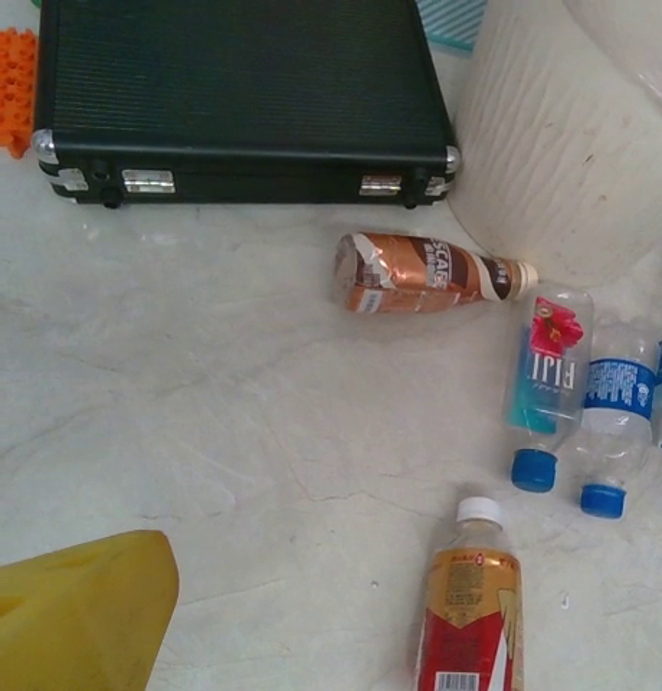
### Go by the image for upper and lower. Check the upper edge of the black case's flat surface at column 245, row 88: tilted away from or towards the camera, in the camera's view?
away

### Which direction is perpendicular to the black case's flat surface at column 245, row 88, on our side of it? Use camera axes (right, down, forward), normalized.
[0.11, -0.41, -0.91]

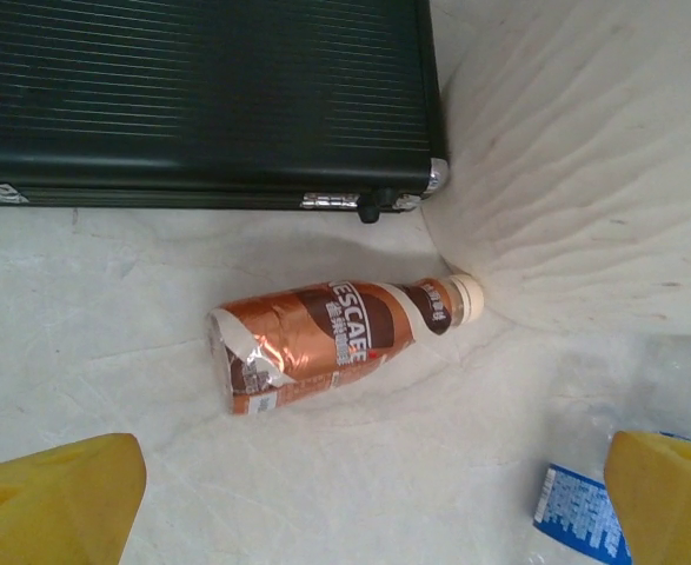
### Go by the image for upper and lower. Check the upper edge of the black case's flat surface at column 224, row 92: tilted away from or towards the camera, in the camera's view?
away

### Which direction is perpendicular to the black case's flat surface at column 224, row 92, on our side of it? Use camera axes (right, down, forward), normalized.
[0.24, -0.15, -0.96]

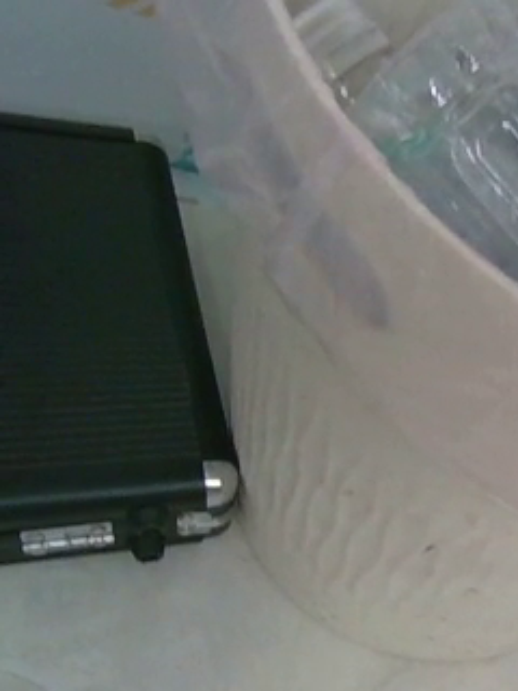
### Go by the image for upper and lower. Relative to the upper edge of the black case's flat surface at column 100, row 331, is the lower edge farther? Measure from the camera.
no

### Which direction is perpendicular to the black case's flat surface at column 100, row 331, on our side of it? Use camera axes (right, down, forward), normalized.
[0.12, -0.55, -0.82]

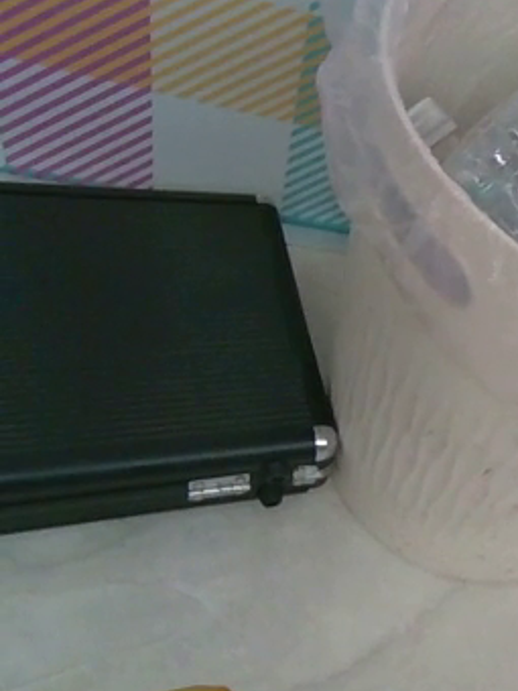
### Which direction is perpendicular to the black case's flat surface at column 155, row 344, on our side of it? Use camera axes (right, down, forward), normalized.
[0.09, -0.58, -0.81]

